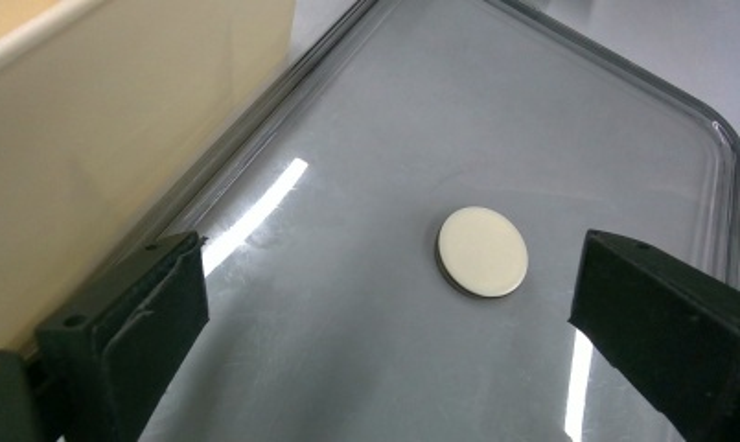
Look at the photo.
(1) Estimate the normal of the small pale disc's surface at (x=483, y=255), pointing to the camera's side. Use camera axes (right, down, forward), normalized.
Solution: x=0.23, y=-0.41, z=-0.88
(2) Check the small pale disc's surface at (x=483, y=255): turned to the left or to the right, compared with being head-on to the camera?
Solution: Right.
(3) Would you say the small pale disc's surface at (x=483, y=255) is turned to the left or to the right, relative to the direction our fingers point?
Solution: Right.
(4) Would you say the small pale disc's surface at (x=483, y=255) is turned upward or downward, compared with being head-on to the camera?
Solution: Up.
